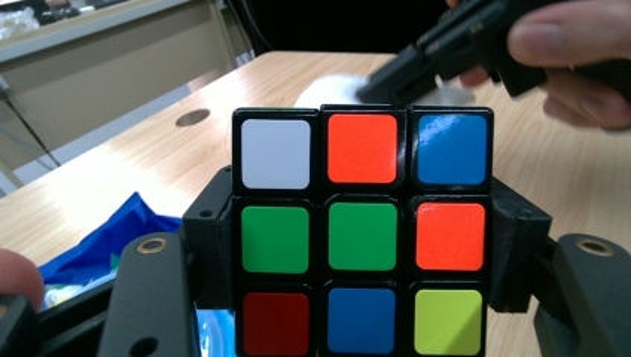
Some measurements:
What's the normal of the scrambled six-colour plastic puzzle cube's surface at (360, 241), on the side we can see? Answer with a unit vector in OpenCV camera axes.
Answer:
(-0.05, 0.07, -1.00)
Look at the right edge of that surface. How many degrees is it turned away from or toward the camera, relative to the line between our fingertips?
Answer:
3° toward
